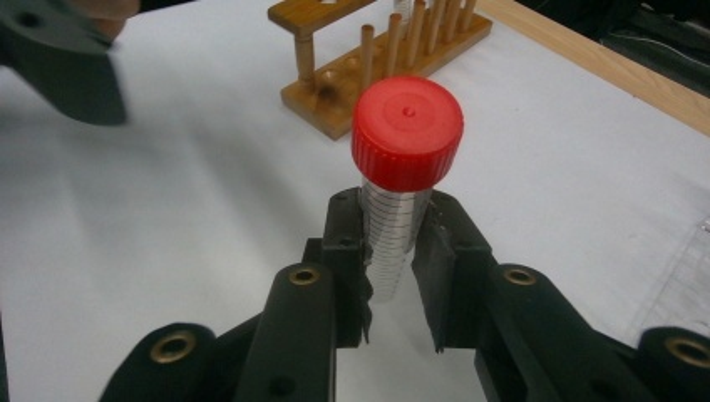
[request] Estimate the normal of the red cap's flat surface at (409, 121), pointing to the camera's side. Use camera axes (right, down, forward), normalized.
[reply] x=-0.03, y=-0.44, z=-0.90
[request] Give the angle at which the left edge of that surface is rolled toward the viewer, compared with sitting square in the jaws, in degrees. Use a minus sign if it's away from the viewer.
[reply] -2
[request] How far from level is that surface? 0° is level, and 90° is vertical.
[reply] 11°.
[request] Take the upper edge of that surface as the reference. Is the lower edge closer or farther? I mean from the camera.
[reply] Closer.
